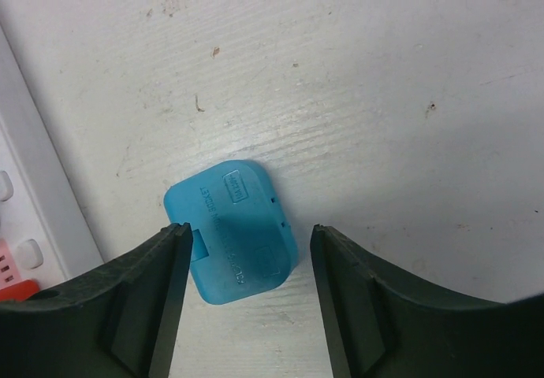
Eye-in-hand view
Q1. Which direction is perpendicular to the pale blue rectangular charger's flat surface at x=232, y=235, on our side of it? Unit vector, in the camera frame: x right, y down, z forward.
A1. (-0.28, 0.08, -0.96)

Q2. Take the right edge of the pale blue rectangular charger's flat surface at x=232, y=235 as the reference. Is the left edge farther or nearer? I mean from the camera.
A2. farther

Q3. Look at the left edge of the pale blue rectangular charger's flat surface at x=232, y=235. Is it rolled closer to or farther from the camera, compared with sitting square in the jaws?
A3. farther from the camera

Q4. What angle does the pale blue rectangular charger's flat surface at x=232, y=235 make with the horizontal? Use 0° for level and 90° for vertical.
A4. 1°

